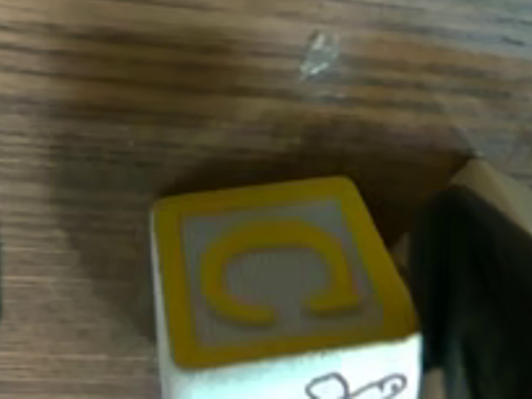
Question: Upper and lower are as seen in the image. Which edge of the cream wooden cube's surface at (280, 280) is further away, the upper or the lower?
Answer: The upper edge.

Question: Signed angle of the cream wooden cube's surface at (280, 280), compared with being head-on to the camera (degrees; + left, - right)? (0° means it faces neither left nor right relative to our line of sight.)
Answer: 3

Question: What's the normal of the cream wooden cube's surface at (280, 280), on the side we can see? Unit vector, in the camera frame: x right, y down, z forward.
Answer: [-0.05, -0.75, -0.66]

